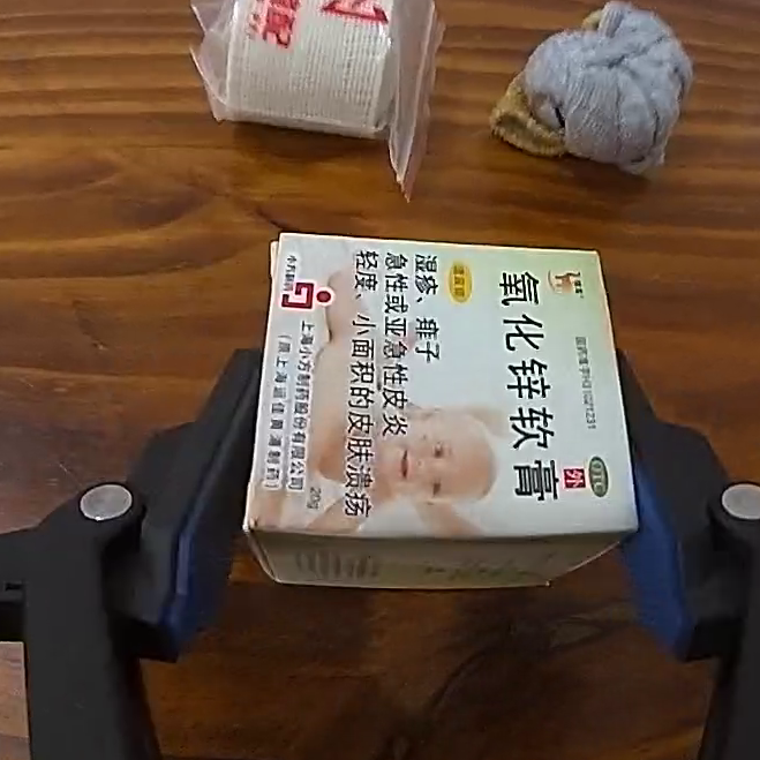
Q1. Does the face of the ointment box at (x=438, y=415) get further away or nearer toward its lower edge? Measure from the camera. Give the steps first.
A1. Normal (right, down, forward): x=0.06, y=-0.38, z=-0.92
Result: nearer

